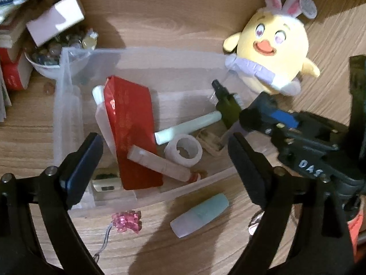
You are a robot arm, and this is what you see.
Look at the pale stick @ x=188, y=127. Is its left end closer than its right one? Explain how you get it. Ends: left x=154, y=138; right x=221, y=114
Axis, right to left (right, down, forward): (-0.77, 0.29, -0.57)
Result: yes
